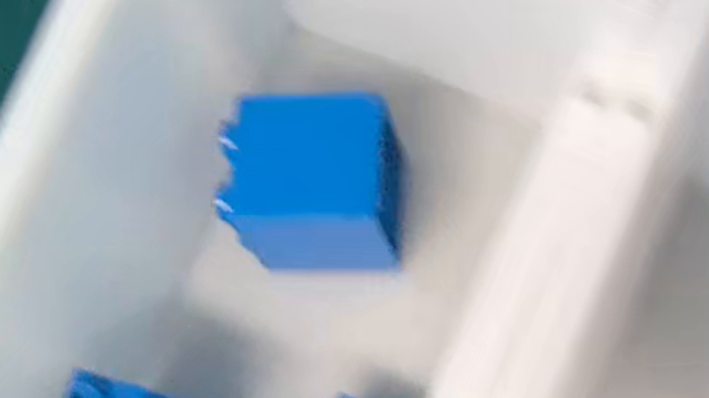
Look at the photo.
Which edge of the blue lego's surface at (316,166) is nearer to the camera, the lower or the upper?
The lower edge.
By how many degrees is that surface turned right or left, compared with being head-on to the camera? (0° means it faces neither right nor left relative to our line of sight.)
Left by 17°.
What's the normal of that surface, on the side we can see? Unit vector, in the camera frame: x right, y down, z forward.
(-0.24, -0.40, -0.88)
